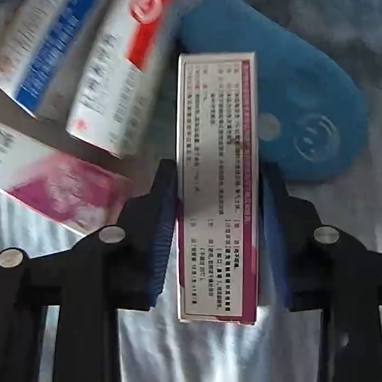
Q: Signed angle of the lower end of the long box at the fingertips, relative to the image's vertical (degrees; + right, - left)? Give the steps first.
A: Ends: lower (220, 324); upper (215, 53)
Result: 1
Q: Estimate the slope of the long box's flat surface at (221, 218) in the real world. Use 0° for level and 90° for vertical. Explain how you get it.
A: Normal (right, down, forward): [-0.20, -0.06, -0.98]
Up: [-0.14, -0.02, -0.99]
Result: 4 degrees
